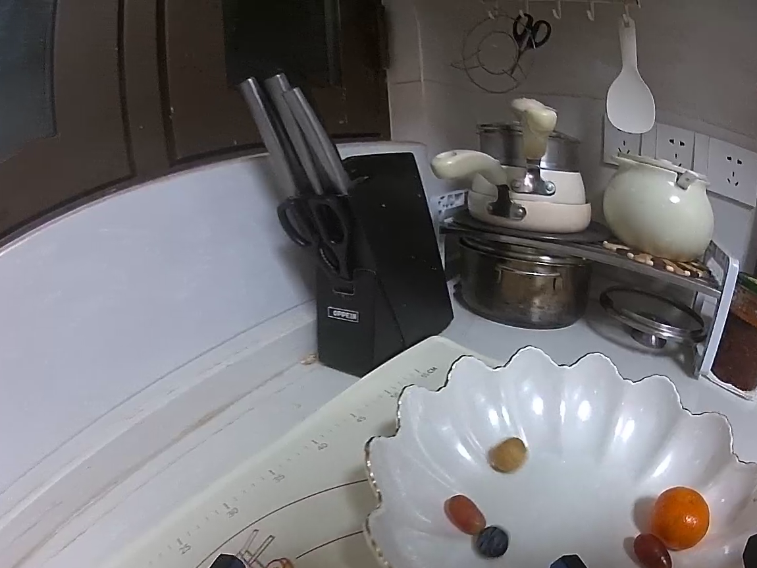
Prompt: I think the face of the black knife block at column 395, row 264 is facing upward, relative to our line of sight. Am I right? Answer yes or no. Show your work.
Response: Normal (right, down, forward): x=0.76, y=0.15, z=-0.63
Result: No.

